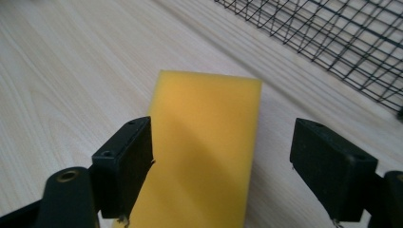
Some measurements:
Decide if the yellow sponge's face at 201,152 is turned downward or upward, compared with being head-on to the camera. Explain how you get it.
Normal (right, down, forward): [-0.14, -0.33, -0.93]
Result: upward
